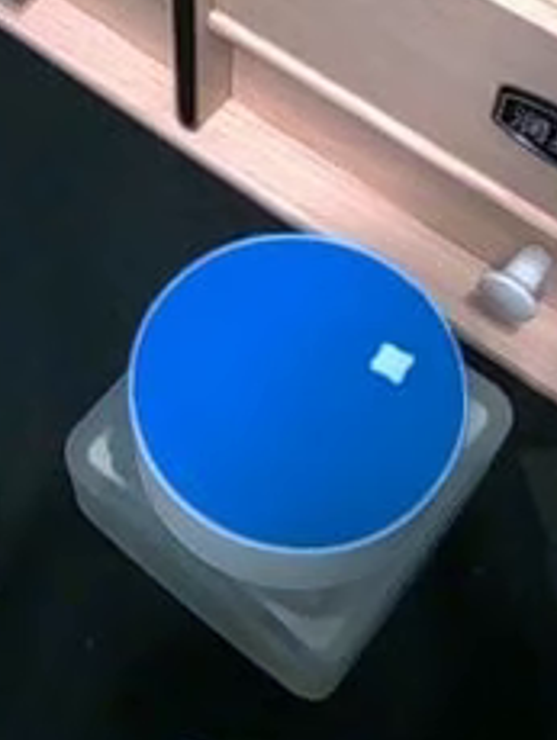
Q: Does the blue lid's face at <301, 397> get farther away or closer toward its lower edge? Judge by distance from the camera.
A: Closer
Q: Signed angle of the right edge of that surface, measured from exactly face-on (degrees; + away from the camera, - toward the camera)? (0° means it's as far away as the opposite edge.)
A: 2
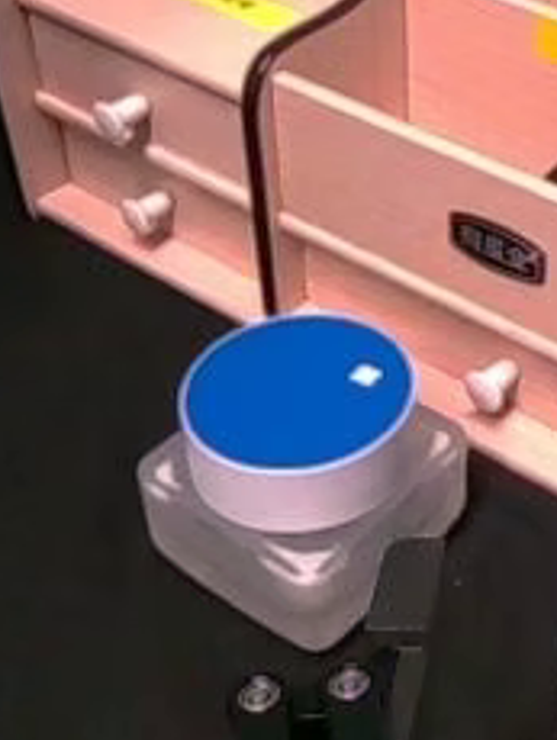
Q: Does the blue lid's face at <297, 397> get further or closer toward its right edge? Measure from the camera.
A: Closer
